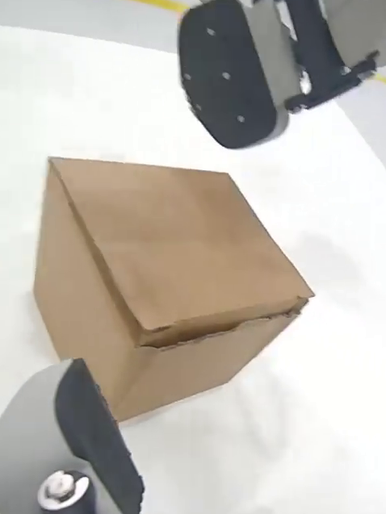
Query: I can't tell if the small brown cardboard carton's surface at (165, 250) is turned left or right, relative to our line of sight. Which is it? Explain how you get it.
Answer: Normal (right, down, forward): x=0.33, y=-0.67, z=-0.66
Result: right
